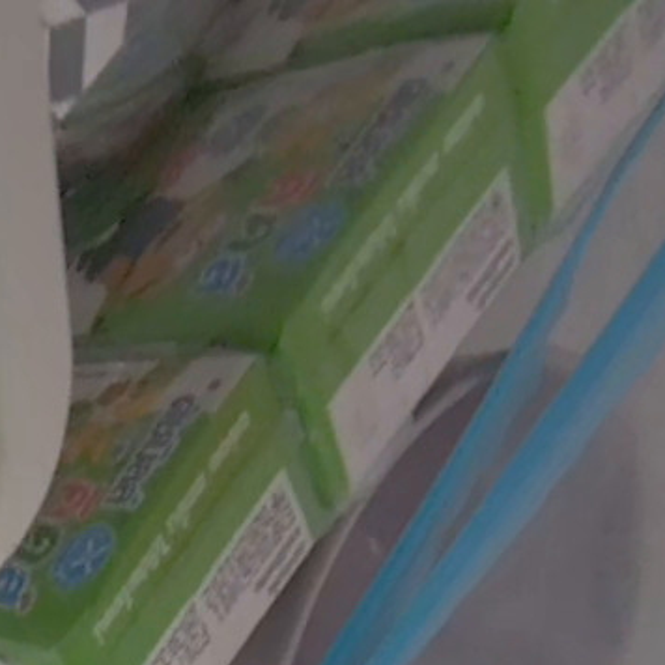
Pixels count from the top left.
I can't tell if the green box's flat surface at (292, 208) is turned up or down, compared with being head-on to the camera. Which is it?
up
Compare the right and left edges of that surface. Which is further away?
left
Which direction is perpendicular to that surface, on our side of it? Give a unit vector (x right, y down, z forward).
(-0.27, -0.78, -0.56)
